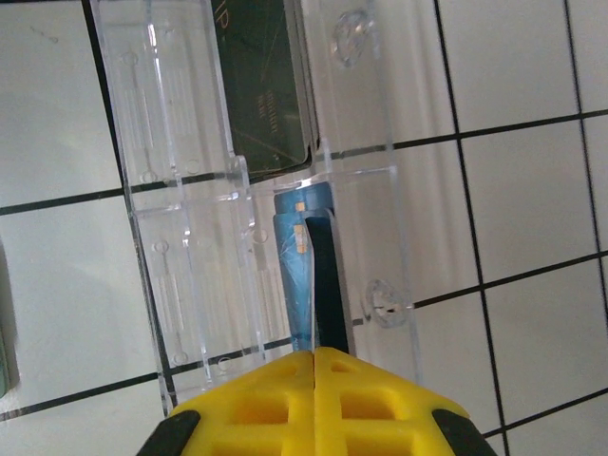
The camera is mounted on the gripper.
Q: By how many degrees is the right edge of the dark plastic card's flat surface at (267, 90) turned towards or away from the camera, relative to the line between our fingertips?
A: 48° towards the camera
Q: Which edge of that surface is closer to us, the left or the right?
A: The right edge
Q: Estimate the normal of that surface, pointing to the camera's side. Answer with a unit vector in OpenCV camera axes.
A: (-0.75, 0.13, -0.65)
